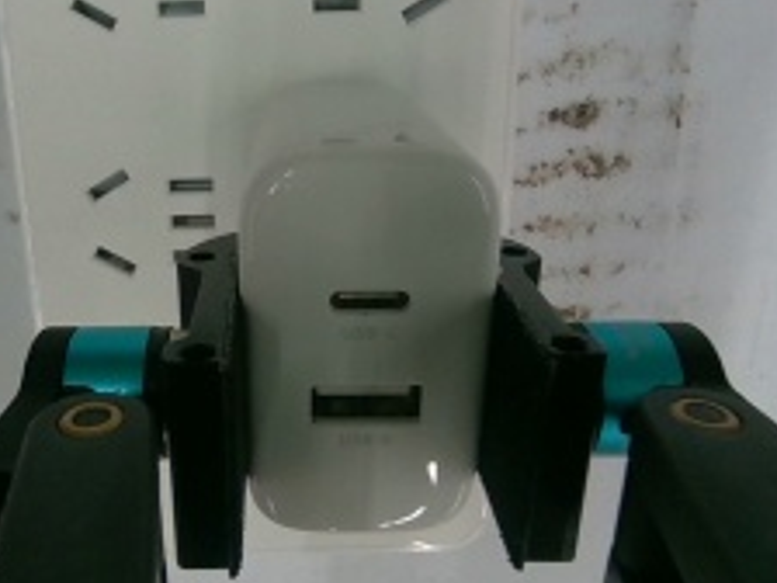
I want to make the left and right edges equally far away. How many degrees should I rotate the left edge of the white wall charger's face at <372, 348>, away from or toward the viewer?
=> Turn it away from the viewer by 6°.
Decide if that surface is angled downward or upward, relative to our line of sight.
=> Down.
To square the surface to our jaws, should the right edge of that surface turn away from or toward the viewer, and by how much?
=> Turn it away from the viewer by 2°.
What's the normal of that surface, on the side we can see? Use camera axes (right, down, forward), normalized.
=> x=0.12, y=0.32, z=-0.94
